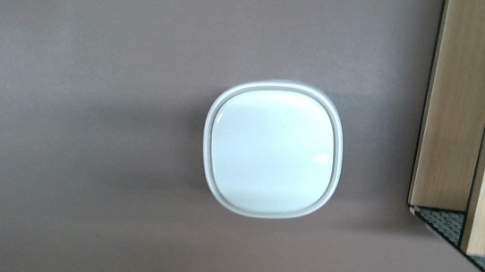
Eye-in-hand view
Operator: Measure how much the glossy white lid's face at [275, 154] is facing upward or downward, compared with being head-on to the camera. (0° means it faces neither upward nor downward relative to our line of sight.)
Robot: down by 7 degrees
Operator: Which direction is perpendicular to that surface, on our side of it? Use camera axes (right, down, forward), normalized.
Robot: x=-0.08, y=0.08, z=-0.99
